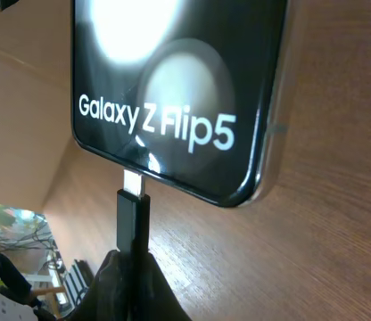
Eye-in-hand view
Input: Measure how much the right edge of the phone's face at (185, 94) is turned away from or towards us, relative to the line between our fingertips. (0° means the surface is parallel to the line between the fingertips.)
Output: towards by 49 degrees
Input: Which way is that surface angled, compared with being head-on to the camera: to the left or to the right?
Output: left
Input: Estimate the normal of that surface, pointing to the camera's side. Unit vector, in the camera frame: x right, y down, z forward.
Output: x=-0.63, y=0.10, z=-0.77
